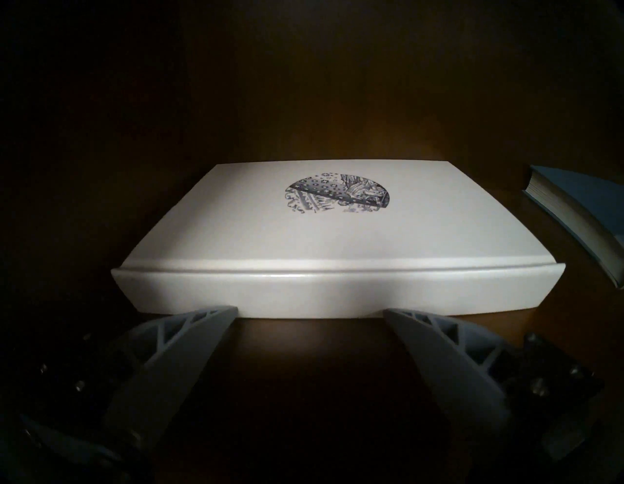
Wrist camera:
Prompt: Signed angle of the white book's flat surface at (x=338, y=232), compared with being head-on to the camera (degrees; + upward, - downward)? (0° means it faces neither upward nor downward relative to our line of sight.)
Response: 55

